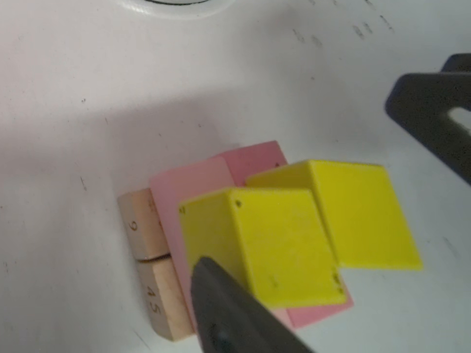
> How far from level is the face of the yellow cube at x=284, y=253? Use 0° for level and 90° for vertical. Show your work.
Normal (right, down, forward): [0.60, -0.25, -0.76]
Up: [0.60, -0.26, -0.76]
Result: 1 degree
